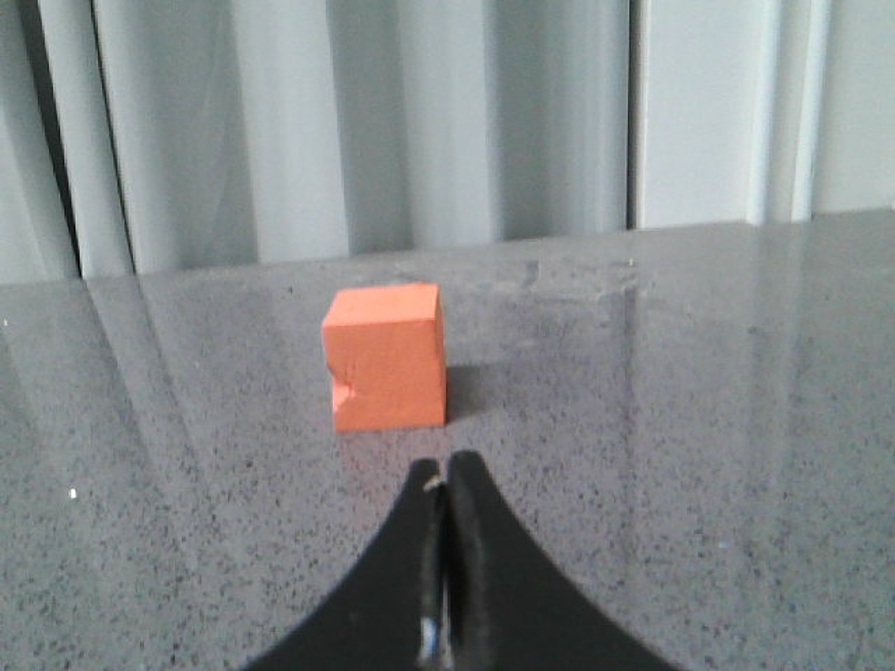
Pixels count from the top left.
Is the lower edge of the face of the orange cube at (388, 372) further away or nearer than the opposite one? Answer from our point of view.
further away
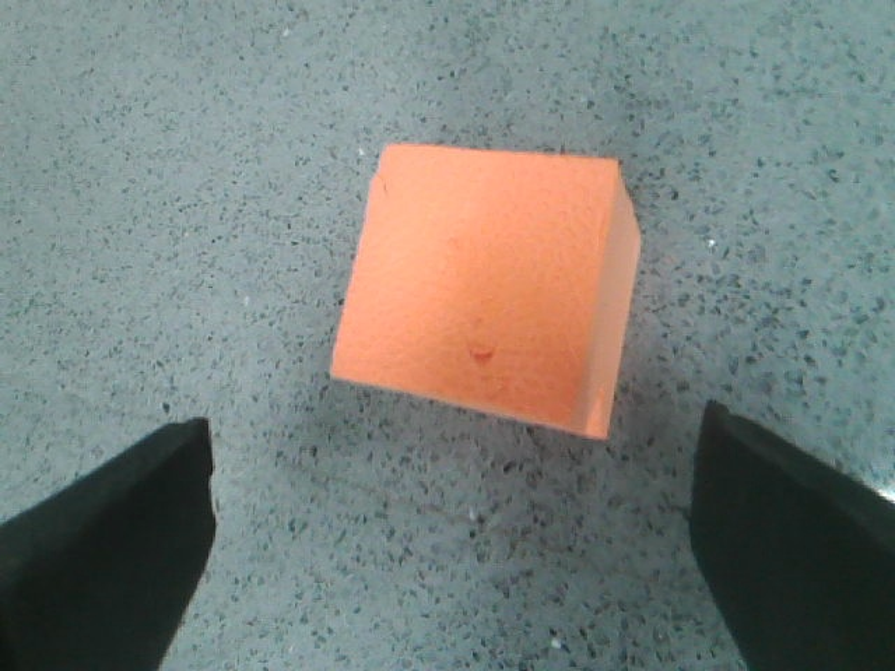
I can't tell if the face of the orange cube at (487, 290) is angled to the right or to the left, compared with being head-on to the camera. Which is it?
left
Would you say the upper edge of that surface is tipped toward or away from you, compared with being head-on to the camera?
away
